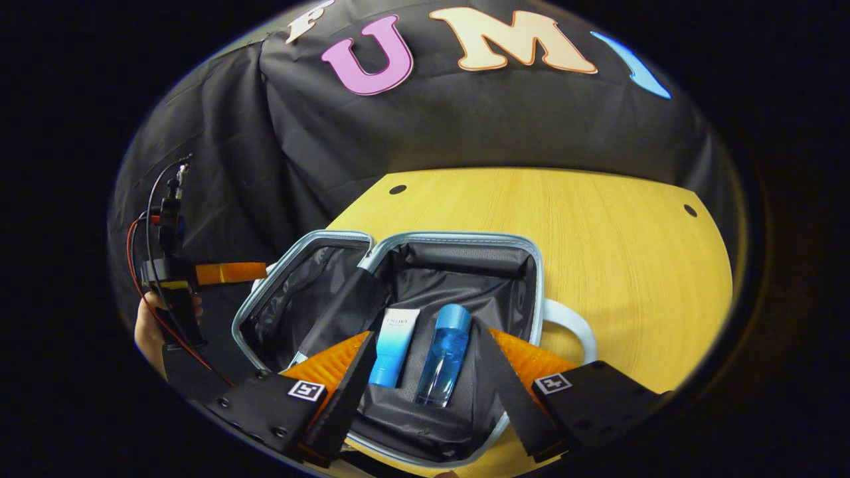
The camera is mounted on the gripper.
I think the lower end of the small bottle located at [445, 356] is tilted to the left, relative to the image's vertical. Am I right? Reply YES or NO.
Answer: YES
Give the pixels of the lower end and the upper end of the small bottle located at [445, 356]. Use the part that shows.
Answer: [429, 405] and [458, 305]
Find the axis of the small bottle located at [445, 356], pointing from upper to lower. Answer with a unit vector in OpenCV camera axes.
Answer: (-0.24, 0.83, -0.51)
